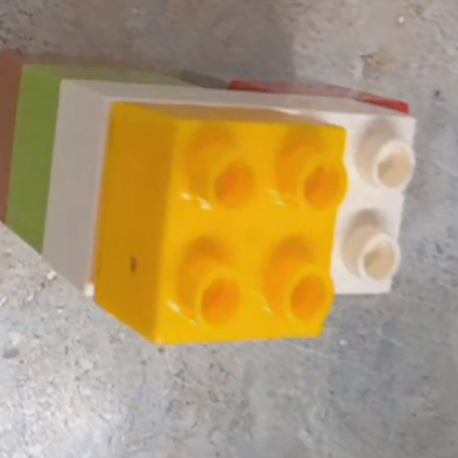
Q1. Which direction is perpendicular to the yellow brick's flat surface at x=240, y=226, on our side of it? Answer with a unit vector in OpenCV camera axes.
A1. (0.52, 0.20, -0.83)

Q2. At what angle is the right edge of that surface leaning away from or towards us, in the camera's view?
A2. Away from us by 33 deg

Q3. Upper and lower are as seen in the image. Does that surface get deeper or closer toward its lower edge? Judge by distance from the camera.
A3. Deeper

